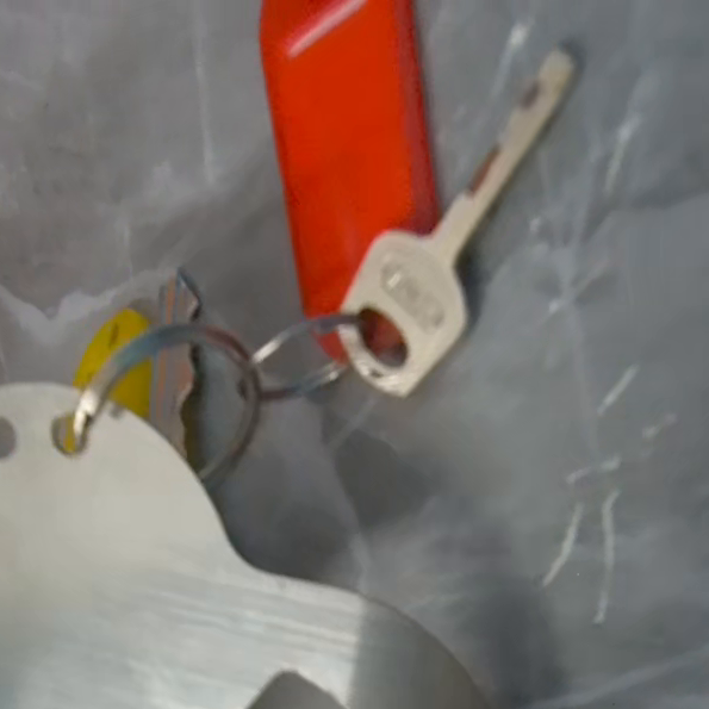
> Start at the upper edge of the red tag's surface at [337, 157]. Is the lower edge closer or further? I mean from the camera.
Closer.
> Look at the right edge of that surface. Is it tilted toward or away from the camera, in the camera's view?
Toward the camera.
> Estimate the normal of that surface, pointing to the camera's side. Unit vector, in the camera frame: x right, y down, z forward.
x=-0.64, y=-0.12, z=-0.76
